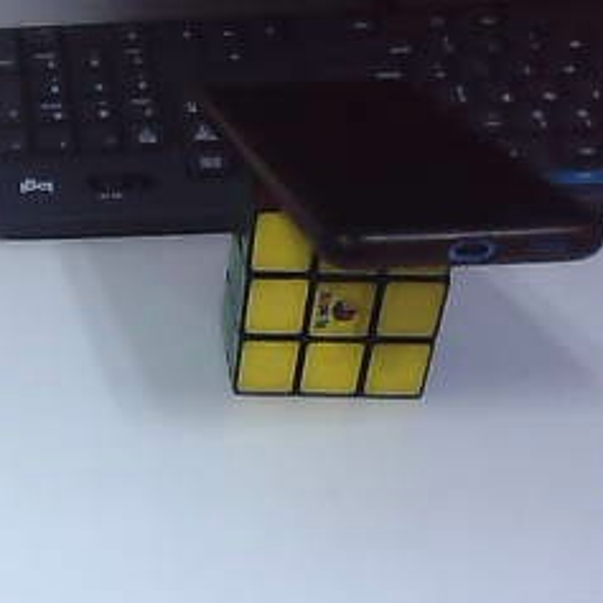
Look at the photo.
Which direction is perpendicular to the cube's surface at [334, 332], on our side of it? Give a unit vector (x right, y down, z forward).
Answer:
[0.14, 0.42, -0.90]
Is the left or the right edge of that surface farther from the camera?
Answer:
Right.
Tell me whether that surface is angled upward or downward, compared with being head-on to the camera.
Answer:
Down.
